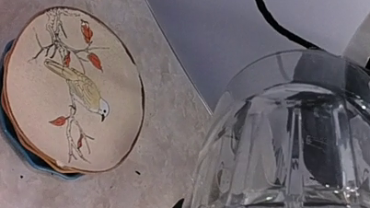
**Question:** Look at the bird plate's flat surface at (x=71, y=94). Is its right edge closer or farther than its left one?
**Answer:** Farther.

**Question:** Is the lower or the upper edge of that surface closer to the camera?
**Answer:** The lower edge.

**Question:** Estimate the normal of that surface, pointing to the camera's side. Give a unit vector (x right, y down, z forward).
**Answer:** [0.73, -0.26, -0.64]

